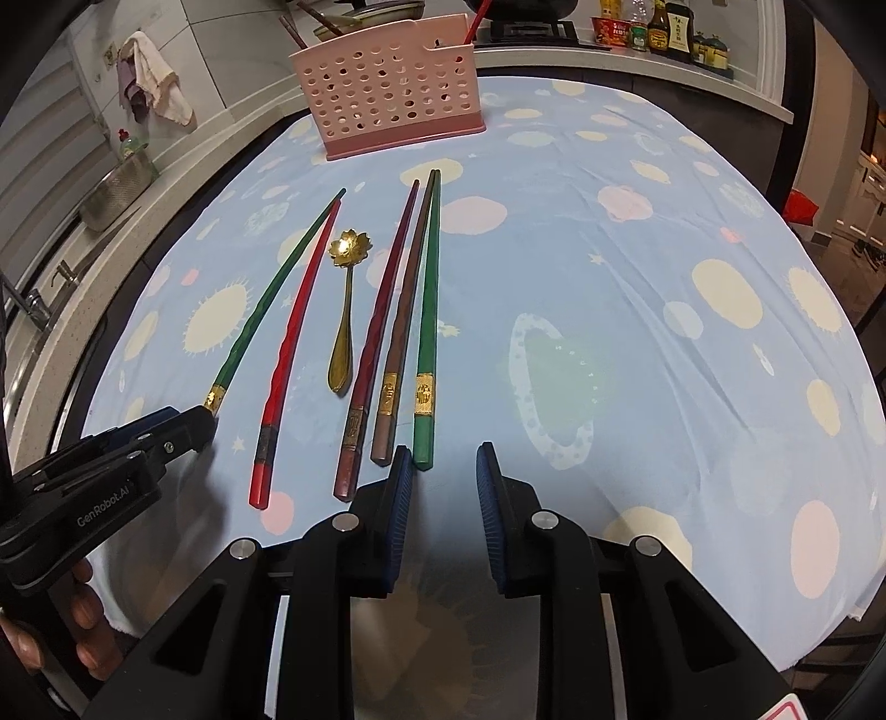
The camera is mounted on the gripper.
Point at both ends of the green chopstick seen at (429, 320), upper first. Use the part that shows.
(438, 170) and (422, 470)
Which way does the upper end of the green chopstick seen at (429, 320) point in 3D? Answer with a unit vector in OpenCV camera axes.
x=0.01, y=-0.83, z=0.56
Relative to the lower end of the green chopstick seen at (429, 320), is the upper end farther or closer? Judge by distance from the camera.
Farther
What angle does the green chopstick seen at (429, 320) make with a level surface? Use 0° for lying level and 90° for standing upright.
1°
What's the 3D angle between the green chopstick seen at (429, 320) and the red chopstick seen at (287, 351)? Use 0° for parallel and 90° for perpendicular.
3°
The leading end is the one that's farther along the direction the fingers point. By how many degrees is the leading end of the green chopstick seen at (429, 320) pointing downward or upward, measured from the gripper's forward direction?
43° upward
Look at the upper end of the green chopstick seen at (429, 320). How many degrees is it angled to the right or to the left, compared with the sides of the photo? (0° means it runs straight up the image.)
3° to the right
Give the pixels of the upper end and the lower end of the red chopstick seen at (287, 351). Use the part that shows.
(339, 199) and (258, 509)
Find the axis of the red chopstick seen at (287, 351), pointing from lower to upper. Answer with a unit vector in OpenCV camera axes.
x=-0.04, y=-0.82, z=0.57
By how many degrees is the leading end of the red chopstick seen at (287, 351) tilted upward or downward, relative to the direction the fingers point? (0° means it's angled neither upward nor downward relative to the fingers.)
42° upward
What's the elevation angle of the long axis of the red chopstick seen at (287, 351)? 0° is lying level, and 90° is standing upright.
1°
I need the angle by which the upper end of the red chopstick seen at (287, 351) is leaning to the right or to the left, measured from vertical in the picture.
15° to the right
